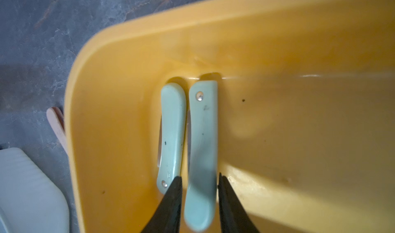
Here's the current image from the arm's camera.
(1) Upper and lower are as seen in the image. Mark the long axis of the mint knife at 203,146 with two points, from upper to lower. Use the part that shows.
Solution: 206,80 and 200,232
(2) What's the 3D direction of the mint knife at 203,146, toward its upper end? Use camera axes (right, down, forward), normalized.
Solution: (0.04, -1.00, 0.02)
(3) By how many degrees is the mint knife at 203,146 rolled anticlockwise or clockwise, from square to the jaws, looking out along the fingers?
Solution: 2 degrees clockwise
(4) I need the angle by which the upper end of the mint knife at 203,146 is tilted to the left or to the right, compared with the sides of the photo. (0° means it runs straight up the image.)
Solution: 2 degrees to the right
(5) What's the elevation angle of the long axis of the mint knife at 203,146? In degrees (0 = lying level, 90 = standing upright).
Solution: 14 degrees
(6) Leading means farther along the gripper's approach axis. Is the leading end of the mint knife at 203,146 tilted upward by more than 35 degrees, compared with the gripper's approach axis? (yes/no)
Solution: yes
